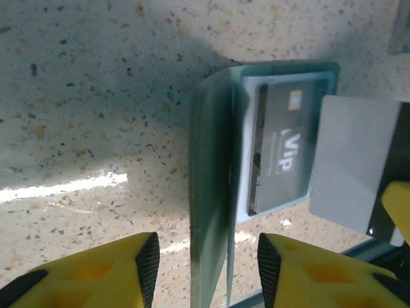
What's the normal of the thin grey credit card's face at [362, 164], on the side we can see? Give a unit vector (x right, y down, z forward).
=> (-0.58, 0.37, -0.72)
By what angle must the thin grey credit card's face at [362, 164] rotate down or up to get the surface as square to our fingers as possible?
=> 0°
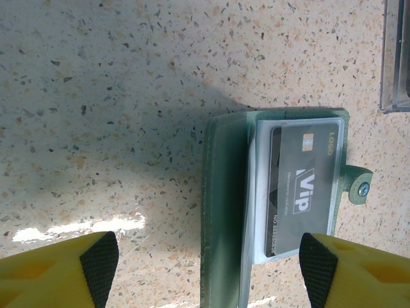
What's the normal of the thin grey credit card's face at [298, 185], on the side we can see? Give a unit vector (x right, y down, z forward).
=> (0.40, 0.21, -0.89)
